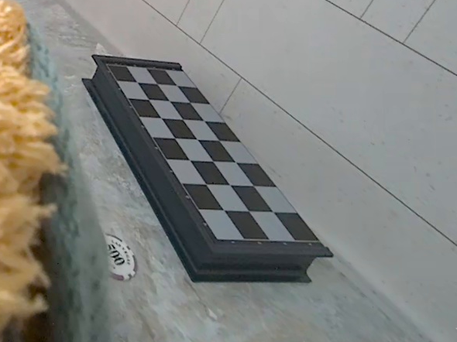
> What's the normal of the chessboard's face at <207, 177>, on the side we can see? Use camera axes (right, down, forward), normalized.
x=0.47, y=-0.69, z=-0.55
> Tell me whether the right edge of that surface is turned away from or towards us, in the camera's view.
away
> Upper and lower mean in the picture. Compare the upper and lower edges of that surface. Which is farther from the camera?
upper
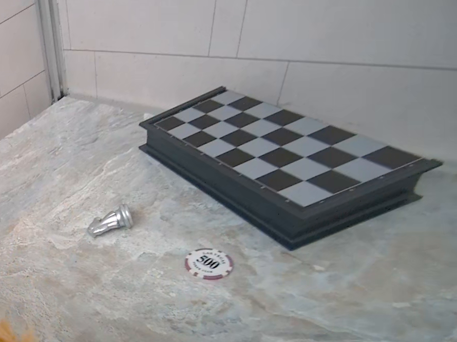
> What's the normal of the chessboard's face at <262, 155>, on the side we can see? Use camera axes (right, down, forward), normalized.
x=0.08, y=-0.81, z=-0.58
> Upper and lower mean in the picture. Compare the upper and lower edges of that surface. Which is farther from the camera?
upper
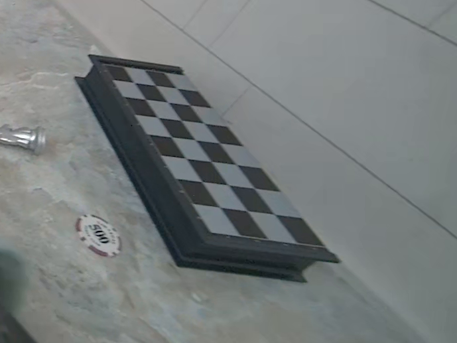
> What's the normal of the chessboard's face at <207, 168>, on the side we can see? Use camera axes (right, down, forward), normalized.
x=0.56, y=-0.64, z=-0.52
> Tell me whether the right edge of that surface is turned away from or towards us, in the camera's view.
away
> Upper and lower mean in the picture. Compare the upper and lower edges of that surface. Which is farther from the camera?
upper
